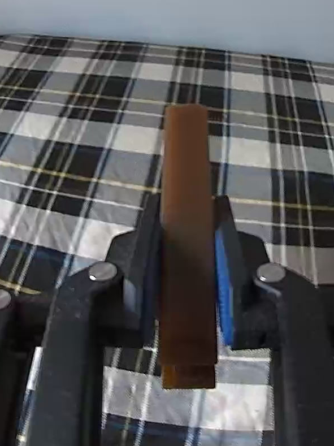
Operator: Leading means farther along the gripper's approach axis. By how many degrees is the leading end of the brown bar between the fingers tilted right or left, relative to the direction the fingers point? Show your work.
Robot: Ends: upper (x=185, y=104); lower (x=189, y=388)
Axis, lower to upper (right, down, forward): [0.02, -0.93, 0.36]
Fingers: [0.04, -0.53, 0.84]
Result: Left by 1 deg
